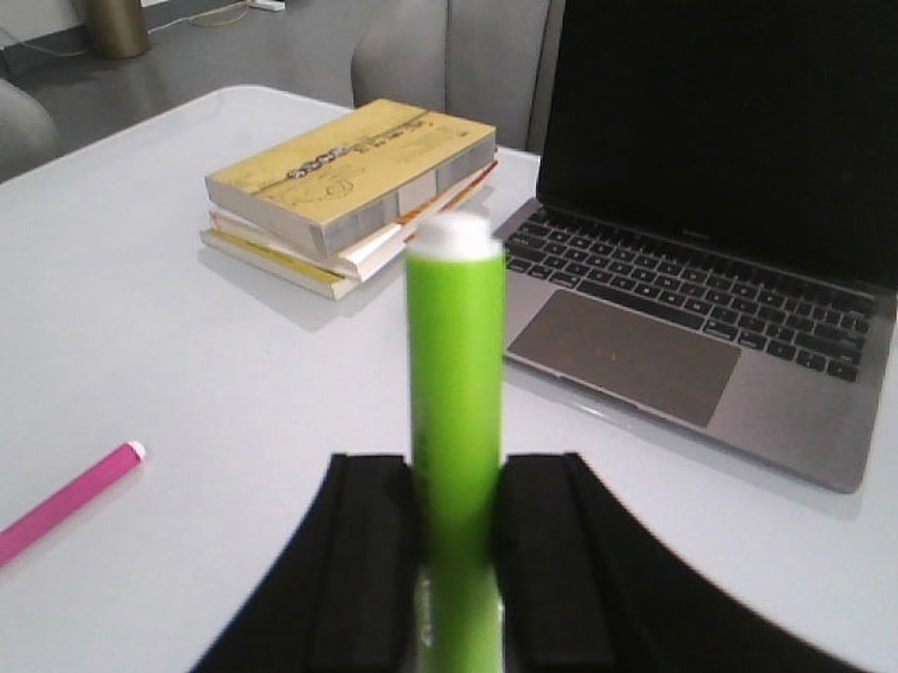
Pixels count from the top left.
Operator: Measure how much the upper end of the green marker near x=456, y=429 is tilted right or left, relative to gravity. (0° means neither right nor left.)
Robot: 2° right.
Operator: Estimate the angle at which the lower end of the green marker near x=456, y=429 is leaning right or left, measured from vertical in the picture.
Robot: 1° right.
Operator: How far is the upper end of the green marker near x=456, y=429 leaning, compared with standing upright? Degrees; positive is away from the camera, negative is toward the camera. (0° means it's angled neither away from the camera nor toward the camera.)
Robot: 21
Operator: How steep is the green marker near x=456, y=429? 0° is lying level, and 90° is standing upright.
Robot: 69°.
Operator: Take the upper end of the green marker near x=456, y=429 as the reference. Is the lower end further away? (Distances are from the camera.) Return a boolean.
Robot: True
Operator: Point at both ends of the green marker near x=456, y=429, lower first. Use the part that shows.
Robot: x=458, y=672 and x=454, y=212
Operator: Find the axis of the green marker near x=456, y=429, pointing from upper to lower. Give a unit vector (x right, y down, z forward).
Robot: (0.01, 0.94, 0.35)
